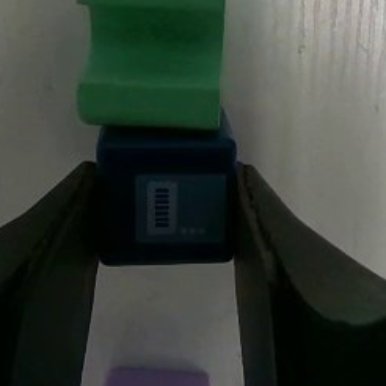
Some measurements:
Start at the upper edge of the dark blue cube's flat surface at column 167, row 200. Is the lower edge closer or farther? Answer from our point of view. Farther
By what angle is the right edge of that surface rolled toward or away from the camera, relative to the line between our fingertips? 2 deg away from the camera
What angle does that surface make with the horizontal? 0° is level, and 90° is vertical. 7 deg
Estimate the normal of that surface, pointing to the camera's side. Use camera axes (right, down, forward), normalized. x=0.03, y=0.32, z=-0.95
